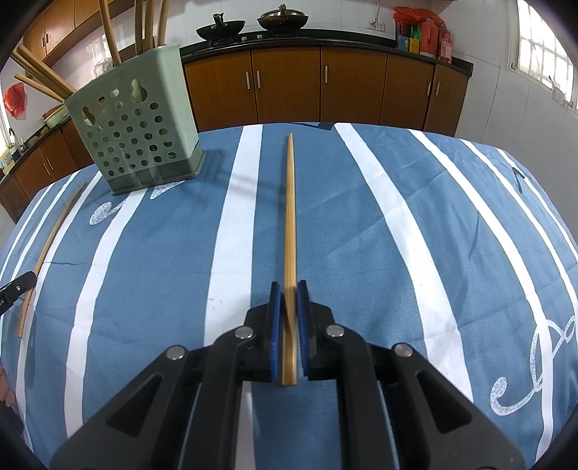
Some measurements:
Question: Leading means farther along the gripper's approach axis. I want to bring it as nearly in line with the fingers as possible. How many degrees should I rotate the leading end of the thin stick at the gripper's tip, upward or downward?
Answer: Turn it downward by 34°.

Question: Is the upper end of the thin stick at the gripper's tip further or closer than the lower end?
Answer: Further.

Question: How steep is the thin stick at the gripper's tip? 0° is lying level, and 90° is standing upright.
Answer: 1°.

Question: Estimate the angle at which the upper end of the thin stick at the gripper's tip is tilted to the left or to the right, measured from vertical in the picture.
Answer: 0°.

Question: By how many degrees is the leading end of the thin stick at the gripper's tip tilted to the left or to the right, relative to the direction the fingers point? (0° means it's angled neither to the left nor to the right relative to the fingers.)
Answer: To the right by 1°.

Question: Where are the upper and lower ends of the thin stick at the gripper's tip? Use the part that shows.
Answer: (290, 133) and (289, 384)

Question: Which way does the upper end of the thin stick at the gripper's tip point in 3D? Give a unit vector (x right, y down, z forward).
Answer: x=0.01, y=-0.75, z=0.66

